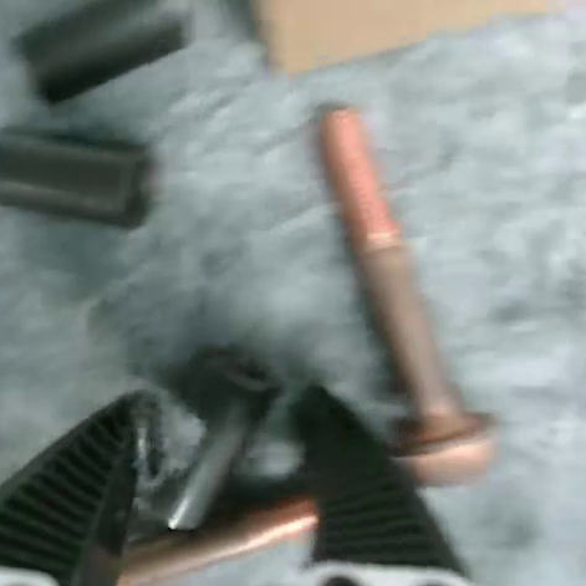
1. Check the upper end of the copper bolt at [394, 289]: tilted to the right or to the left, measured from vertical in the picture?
Left
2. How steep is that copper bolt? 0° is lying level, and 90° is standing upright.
0 degrees
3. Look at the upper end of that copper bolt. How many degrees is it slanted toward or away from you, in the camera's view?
Toward by 8 degrees
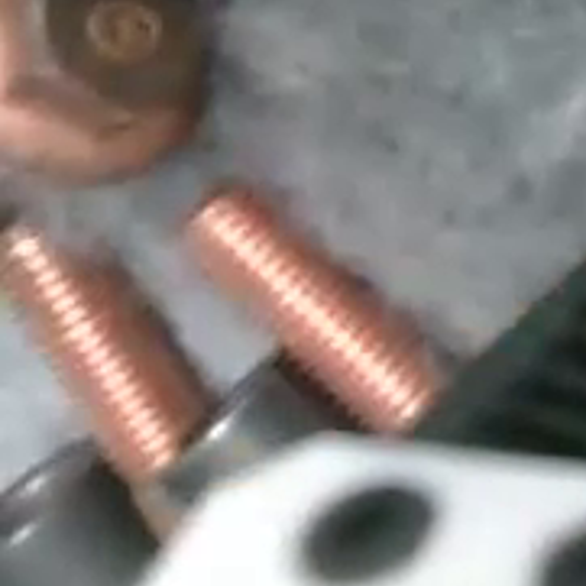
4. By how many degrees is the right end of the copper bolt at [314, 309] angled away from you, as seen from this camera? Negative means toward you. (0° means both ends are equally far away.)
-1
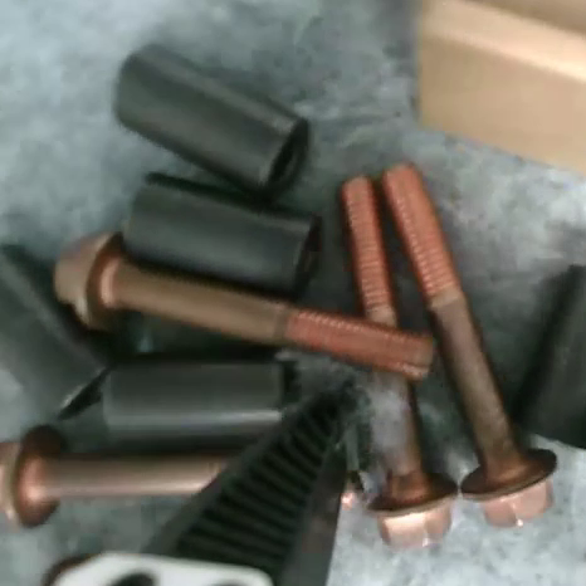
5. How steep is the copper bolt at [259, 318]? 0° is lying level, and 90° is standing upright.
2 degrees
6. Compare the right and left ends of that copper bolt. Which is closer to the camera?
Right
